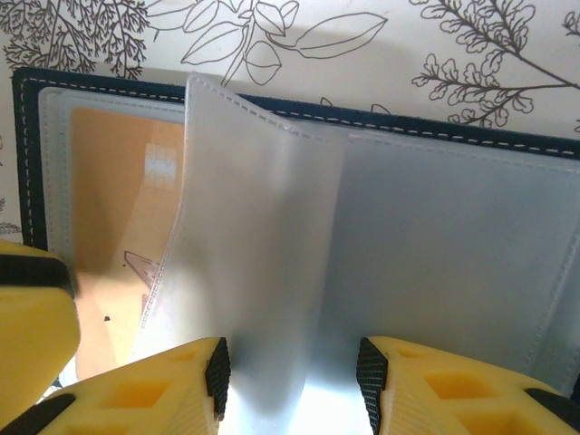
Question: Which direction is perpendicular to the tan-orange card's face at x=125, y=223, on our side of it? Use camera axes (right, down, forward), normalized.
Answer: x=-0.25, y=0.22, z=-0.94

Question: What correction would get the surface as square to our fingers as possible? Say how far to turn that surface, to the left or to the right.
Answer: Turn it 15° to the right

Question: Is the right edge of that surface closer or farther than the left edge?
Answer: Closer

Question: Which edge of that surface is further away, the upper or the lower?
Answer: The lower edge

